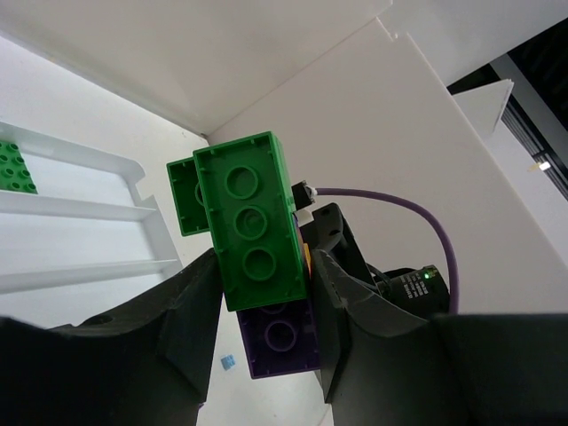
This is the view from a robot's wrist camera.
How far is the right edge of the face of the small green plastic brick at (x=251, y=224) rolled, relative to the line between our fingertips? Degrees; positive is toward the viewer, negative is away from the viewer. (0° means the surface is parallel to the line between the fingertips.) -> 5
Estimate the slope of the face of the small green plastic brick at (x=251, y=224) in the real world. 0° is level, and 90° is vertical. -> 79 deg
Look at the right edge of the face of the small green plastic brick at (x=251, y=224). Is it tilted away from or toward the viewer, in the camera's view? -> toward
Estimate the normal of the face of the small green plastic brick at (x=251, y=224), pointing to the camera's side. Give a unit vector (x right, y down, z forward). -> x=-0.09, y=-0.02, z=-1.00
